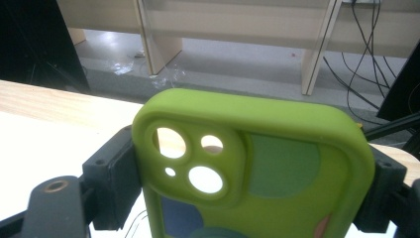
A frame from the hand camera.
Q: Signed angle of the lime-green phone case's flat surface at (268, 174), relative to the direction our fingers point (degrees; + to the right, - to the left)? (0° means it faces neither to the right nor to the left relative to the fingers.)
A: -14
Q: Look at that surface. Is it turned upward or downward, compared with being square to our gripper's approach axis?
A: down
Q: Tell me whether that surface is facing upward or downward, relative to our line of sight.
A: down
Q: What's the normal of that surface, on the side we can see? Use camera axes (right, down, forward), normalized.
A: x=-0.23, y=0.43, z=-0.87
